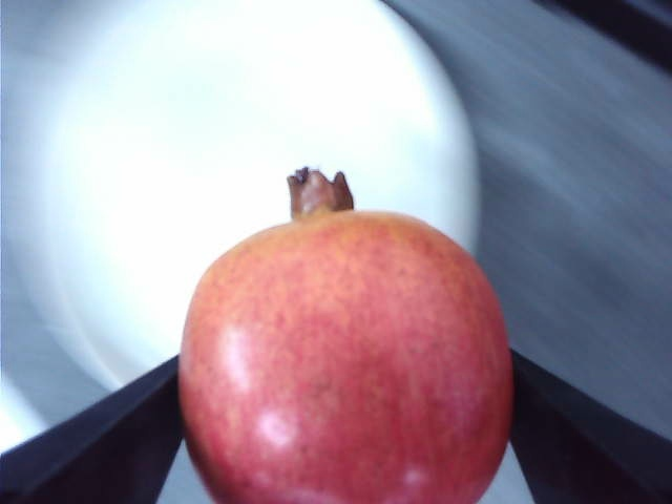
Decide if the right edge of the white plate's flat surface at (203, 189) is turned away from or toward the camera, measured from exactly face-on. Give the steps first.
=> Normal (right, down, forward): x=-0.25, y=-0.03, z=-0.97
Result: Toward the camera.
